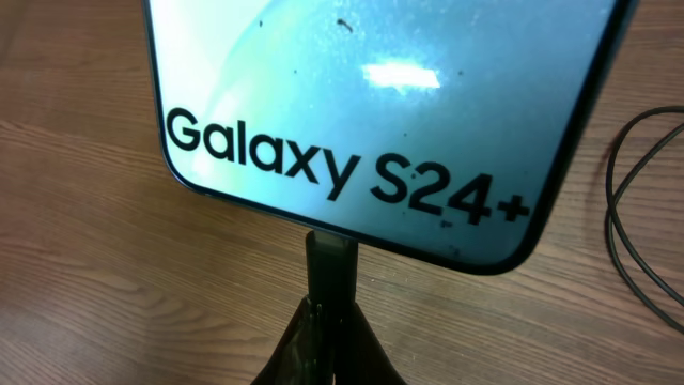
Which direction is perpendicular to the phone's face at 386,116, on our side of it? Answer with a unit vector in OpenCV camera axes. [-0.28, 0.37, -0.88]
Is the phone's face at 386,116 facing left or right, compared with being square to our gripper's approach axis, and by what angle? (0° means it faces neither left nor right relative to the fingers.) left by 17°
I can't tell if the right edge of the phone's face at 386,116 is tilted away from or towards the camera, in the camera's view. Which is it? towards the camera
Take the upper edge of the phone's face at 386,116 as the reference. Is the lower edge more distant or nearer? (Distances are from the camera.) more distant
